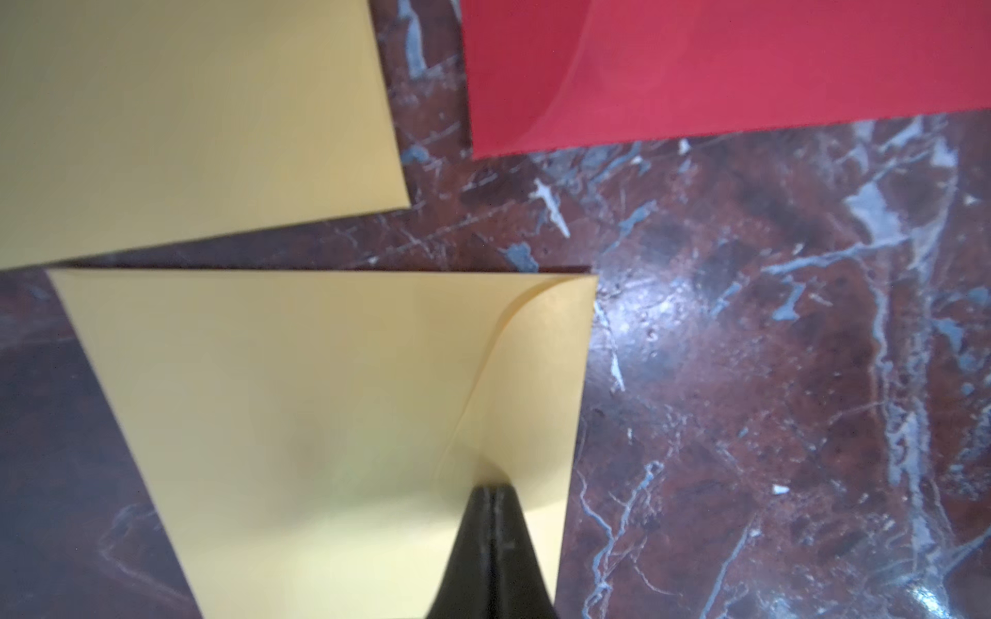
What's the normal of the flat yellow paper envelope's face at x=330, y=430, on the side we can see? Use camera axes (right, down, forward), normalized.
(0.06, 0.37, -0.93)

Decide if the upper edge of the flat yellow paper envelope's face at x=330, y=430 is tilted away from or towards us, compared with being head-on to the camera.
towards

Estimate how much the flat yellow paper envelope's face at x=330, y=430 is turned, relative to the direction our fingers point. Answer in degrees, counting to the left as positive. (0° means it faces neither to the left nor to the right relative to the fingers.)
-3

